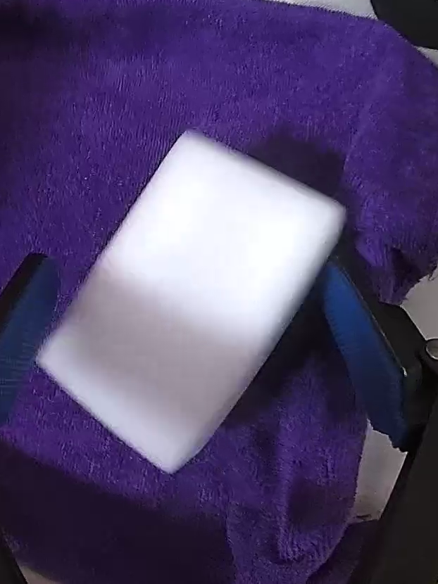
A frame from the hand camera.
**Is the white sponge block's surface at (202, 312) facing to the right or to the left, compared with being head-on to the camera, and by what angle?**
to the left by 14°

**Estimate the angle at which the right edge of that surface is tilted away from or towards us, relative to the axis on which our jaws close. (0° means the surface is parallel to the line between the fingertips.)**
towards us by 16°

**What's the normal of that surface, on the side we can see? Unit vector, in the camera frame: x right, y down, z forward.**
x=-0.21, y=-0.07, z=-0.98

